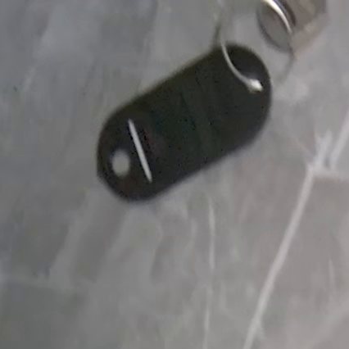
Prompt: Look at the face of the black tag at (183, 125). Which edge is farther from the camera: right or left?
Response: left

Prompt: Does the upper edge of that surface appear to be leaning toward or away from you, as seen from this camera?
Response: away

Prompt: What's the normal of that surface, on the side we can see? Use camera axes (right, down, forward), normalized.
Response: (-0.45, -0.32, -0.83)

